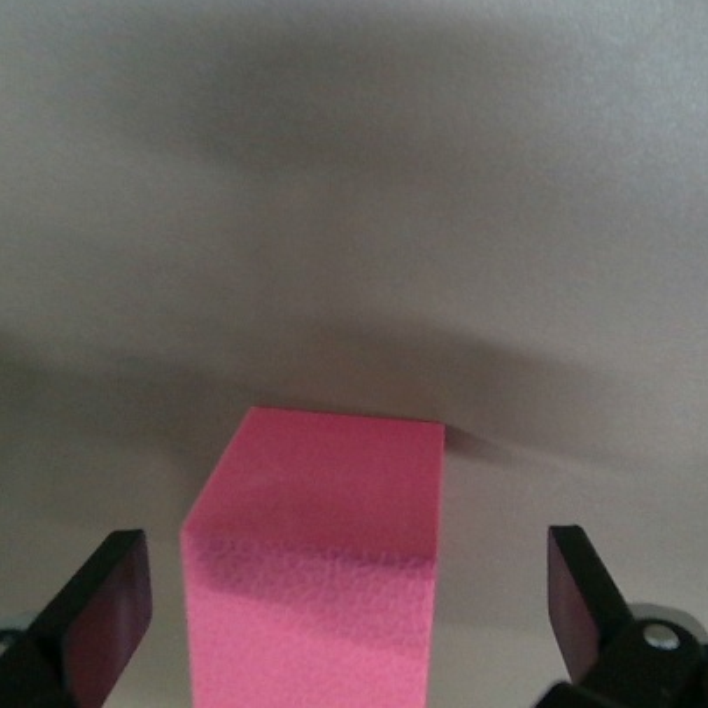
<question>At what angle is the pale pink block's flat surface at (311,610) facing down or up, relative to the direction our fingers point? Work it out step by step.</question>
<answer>Normal (right, down, forward): (-0.15, 0.39, -0.91)
Fingers: (0.05, -0.21, 0.98)
Result: down by 11°</answer>
